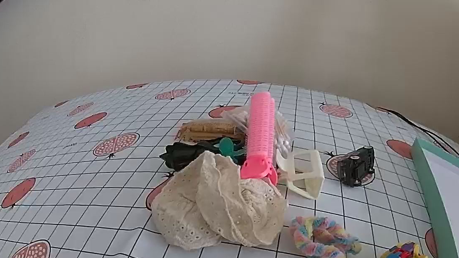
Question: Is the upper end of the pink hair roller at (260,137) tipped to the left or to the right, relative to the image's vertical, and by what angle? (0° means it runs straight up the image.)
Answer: 6 degrees right.

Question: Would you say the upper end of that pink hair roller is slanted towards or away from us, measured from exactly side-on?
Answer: Away.

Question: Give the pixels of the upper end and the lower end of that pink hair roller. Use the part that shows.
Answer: (265,91) and (256,183)

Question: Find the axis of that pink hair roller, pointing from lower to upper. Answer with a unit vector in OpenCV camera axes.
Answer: (0.12, -0.81, 0.57)

